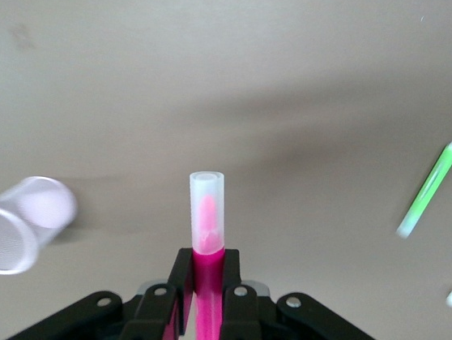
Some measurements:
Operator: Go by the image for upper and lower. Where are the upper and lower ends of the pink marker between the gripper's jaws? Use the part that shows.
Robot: (208, 172) and (208, 339)
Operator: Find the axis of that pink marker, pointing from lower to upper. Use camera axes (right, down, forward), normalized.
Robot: x=0.01, y=-0.98, z=-0.21
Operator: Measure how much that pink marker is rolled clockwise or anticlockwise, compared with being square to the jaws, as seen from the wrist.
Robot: 2 degrees clockwise
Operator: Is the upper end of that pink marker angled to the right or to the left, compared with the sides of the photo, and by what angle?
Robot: 0 degrees
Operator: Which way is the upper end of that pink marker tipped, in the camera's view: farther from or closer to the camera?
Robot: closer
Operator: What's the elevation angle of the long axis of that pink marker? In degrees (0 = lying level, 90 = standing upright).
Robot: 10 degrees
